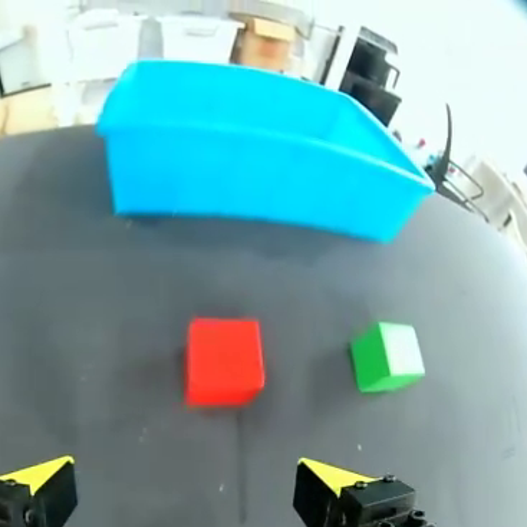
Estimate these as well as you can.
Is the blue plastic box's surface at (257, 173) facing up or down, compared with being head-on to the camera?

down

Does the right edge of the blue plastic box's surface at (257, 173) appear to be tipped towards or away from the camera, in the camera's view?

away from the camera

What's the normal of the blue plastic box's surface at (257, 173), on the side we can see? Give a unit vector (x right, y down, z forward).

x=0.14, y=0.81, z=-0.57

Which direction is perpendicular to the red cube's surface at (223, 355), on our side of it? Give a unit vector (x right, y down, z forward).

x=0.28, y=-0.59, z=-0.76

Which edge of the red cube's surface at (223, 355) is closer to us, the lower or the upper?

the lower edge

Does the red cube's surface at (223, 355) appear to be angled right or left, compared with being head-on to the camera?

right

